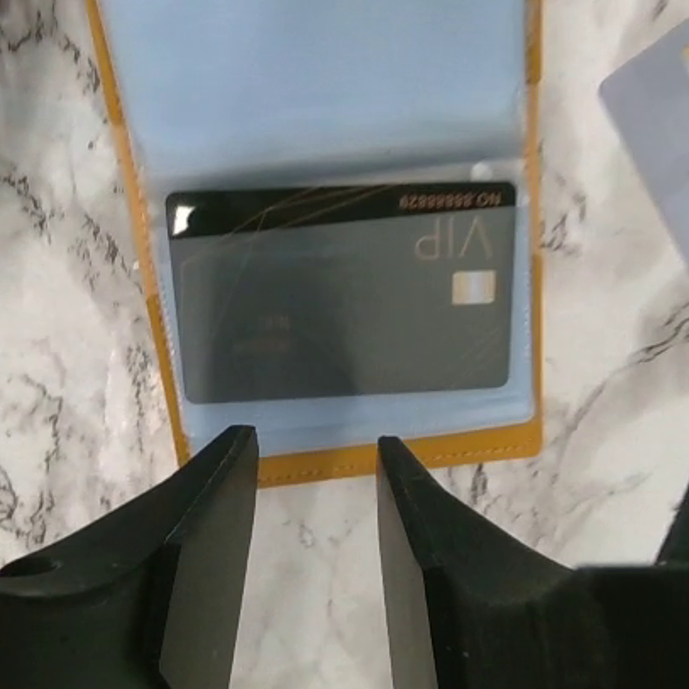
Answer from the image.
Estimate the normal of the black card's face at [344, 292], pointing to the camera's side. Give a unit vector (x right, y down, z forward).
x=0.09, y=0.27, z=-0.96

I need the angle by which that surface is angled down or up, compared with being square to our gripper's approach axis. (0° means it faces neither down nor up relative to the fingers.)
32° up

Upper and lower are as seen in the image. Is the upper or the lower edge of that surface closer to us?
upper

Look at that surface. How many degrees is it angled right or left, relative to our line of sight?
5° right

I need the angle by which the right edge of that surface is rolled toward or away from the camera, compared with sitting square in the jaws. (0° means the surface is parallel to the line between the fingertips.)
5° away

